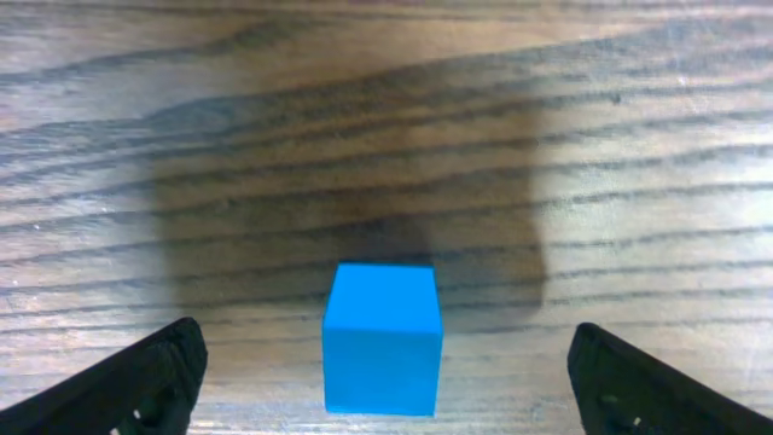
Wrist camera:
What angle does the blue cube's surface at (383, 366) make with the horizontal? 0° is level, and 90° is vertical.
4°
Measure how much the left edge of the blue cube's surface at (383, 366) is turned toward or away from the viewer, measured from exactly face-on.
3° away from the viewer
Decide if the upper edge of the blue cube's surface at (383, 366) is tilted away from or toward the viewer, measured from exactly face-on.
Toward the viewer
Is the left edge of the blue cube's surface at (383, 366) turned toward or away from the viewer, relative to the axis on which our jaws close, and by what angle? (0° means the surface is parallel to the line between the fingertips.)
1° away from the viewer
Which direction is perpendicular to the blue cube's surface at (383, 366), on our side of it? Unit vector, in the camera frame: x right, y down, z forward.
[-0.03, 0.31, -0.95]
